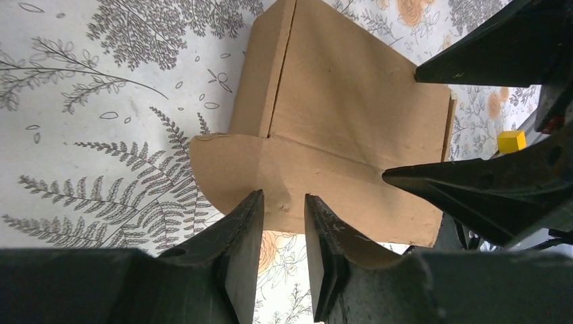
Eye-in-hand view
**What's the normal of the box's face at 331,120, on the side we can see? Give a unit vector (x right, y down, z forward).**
x=0.54, y=0.03, z=-0.84

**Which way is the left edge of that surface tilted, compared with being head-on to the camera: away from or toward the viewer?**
Toward.

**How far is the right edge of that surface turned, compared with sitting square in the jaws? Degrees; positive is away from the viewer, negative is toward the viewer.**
33

